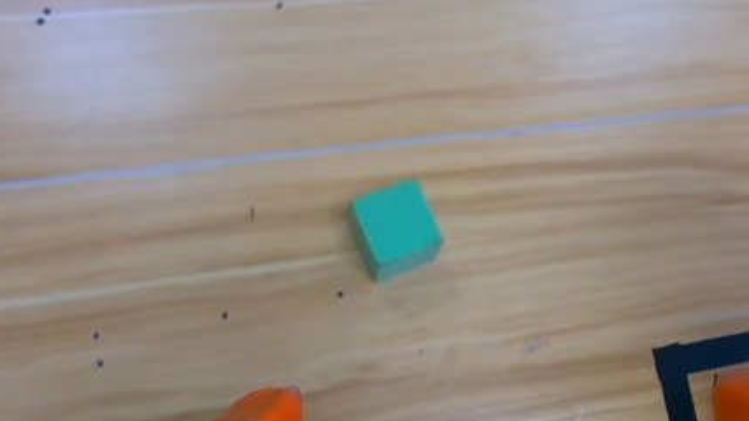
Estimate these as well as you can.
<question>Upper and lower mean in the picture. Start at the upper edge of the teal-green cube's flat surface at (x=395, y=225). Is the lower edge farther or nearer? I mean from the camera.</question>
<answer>Nearer</answer>
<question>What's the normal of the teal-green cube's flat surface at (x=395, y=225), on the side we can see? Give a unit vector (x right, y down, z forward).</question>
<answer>(0.05, -0.35, -0.93)</answer>
